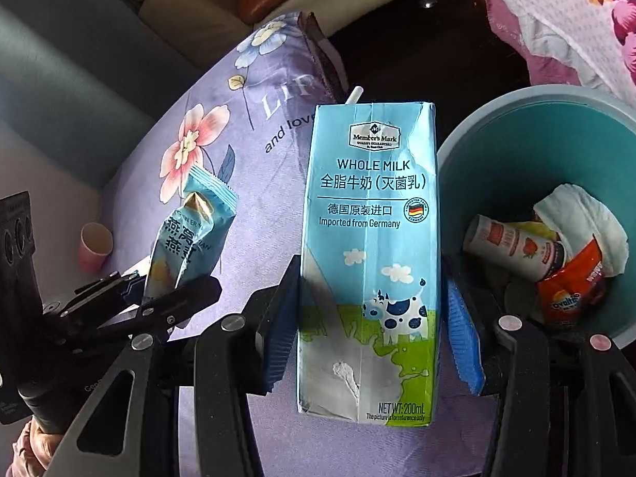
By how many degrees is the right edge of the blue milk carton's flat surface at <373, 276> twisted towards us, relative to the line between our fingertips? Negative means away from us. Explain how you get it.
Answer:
Normal (right, down, forward): [-0.27, -0.13, -0.95]
Line between the fingertips: [0.99, 0.02, -0.17]
Result: 7
